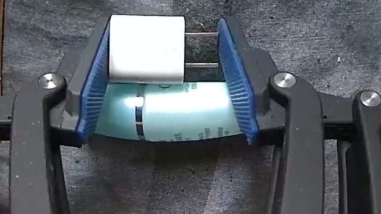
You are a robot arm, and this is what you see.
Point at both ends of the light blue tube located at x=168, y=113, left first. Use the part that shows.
x=96, y=109 and x=239, y=111

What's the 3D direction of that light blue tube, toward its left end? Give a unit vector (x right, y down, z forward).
x=-1.00, y=0.01, z=0.03

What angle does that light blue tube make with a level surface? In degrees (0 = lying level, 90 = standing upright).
1°

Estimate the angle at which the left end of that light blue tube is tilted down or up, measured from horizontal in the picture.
Up by 1°

